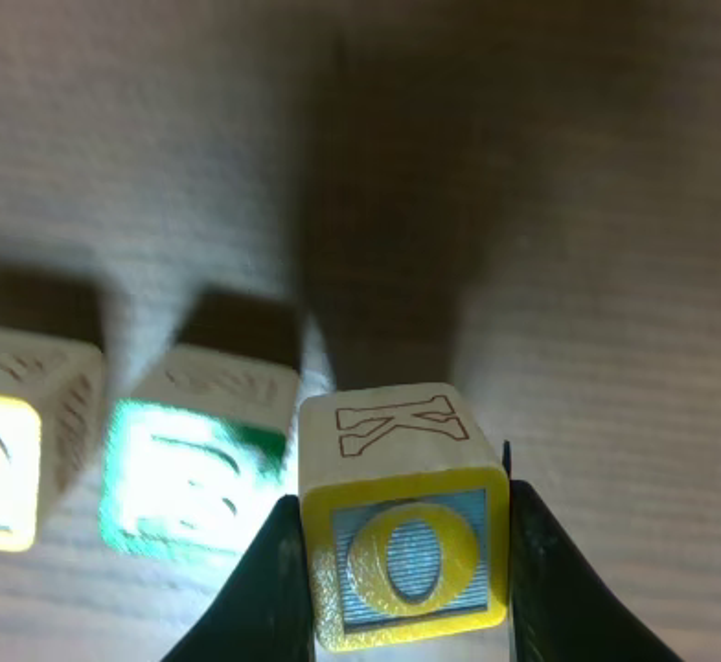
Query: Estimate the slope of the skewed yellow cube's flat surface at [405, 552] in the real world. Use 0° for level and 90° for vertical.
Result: 3°
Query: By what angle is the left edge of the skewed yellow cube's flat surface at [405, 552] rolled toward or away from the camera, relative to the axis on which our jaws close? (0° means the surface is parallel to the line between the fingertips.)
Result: 6° toward
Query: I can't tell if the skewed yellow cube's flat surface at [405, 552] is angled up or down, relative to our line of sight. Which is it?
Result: down
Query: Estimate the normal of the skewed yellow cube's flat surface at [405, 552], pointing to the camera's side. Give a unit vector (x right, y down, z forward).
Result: [0.05, 0.25, -0.97]
